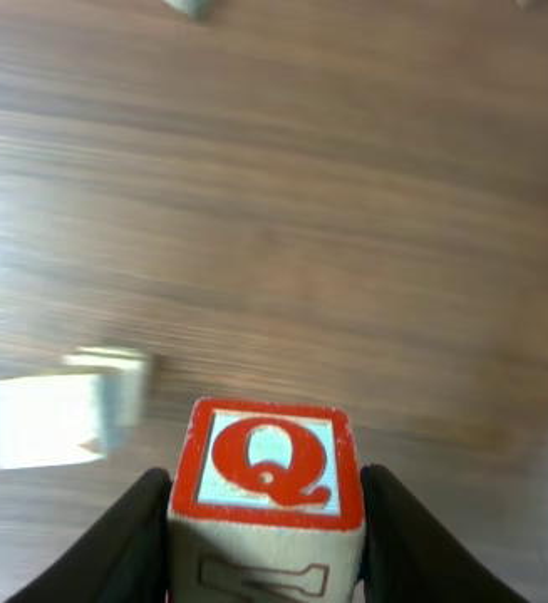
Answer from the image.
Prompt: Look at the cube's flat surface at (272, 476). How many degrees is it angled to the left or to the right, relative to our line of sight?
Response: To the right by 3 deg

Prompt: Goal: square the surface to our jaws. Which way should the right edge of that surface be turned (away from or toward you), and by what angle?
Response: Turn it toward me by 2 deg

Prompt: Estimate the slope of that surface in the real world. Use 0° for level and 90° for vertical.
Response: 55 deg

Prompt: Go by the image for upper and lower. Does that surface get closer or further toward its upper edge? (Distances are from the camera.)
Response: Further

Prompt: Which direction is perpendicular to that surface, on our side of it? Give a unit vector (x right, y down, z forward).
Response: [0.05, -0.83, -0.56]

